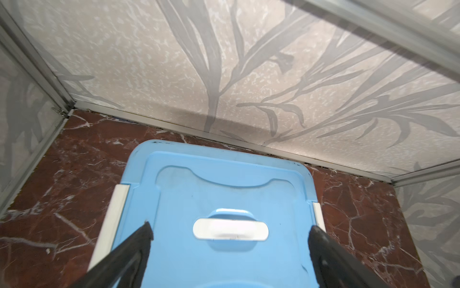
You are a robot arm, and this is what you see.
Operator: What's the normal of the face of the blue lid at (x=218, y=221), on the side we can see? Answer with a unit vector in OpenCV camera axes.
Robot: [0.28, -0.45, -0.85]
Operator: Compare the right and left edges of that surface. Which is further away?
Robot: The right edge
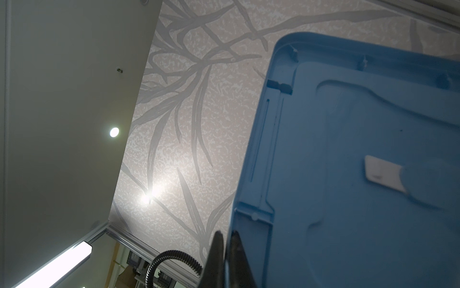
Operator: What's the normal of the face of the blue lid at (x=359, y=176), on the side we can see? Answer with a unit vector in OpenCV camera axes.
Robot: [0.08, -0.38, -0.92]
